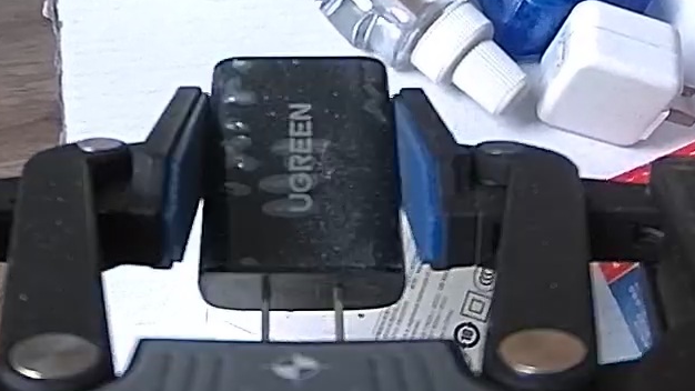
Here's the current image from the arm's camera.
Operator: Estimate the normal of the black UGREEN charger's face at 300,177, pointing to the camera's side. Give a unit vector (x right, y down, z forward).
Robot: [0.03, -0.38, -0.93]
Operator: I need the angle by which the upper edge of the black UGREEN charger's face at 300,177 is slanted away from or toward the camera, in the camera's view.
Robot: Away by 23°
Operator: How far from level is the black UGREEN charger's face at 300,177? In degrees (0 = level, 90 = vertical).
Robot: 10°
